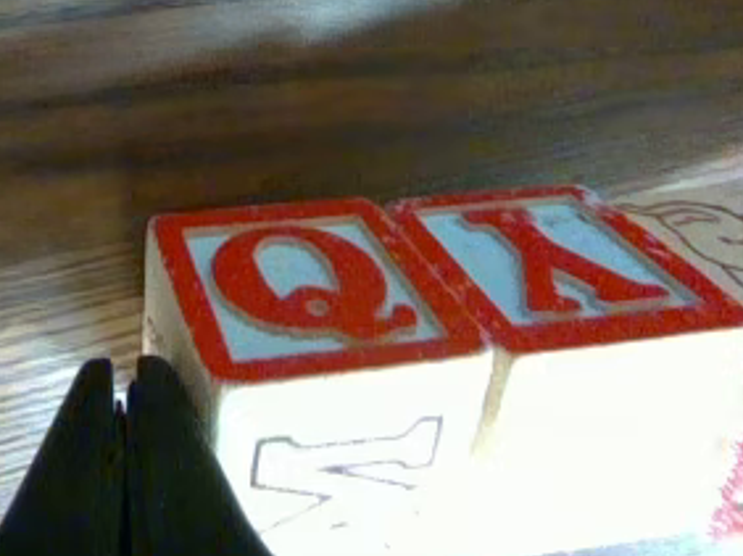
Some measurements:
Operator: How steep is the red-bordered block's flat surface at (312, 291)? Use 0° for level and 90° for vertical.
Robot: 87 deg
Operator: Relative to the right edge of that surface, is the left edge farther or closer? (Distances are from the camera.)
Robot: Closer
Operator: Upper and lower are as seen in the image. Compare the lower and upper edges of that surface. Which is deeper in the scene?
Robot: The upper edge
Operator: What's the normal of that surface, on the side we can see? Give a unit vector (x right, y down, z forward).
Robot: x=0.16, y=-0.78, z=-0.61
